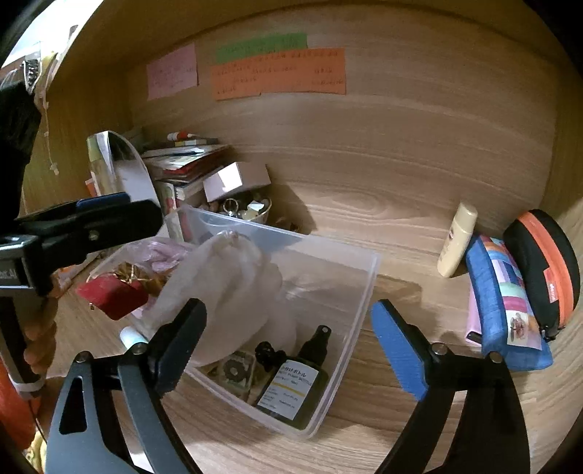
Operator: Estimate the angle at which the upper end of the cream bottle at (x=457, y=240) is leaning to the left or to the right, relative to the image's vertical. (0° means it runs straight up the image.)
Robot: Right by 20°
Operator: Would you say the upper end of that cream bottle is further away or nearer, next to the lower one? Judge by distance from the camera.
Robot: Nearer
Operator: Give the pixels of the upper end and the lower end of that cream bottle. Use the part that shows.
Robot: (x=469, y=204) and (x=442, y=276)
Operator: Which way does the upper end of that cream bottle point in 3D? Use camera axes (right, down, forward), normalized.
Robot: [-0.05, -0.83, -0.55]
